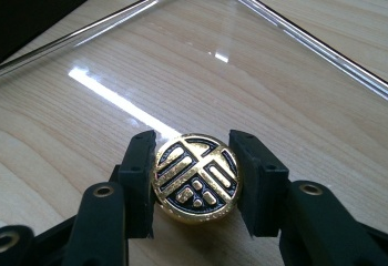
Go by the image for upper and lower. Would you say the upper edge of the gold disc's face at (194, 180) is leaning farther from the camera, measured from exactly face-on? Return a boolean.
true
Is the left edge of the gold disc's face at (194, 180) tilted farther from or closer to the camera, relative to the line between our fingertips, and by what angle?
farther by 4°
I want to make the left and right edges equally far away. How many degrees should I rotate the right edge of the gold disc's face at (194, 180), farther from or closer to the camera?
turn it closer to the camera by 1°
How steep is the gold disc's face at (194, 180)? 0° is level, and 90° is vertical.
3°
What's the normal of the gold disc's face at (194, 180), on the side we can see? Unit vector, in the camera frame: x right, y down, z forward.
(0.02, -0.46, -0.89)
